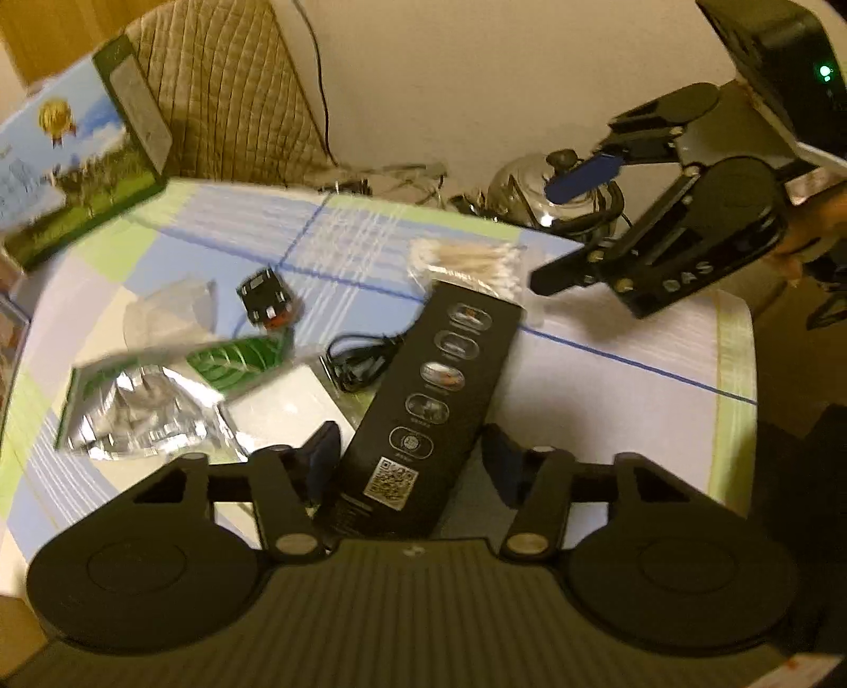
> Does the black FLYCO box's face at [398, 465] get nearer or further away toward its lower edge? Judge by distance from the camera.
Nearer.
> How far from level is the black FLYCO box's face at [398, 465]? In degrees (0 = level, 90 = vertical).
9°.
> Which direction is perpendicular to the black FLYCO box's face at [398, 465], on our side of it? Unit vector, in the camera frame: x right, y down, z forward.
[0.03, -0.57, -0.82]
